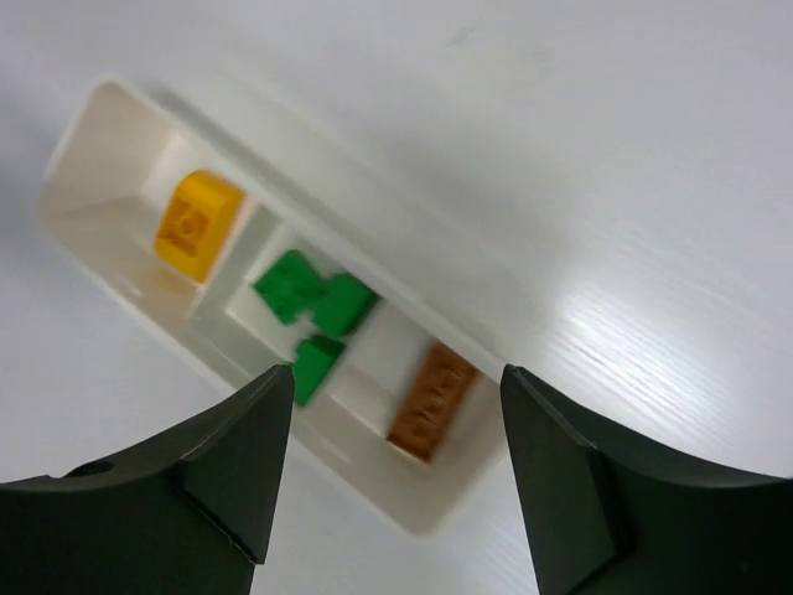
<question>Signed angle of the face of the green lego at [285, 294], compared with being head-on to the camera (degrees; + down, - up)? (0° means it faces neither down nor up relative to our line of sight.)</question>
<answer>-1</answer>
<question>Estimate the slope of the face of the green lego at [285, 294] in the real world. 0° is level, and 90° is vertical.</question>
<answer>8°</answer>
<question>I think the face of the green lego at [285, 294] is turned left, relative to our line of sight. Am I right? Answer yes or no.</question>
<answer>yes</answer>
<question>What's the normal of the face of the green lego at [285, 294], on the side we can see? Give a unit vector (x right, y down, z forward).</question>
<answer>x=-0.12, y=0.00, z=-0.99</answer>
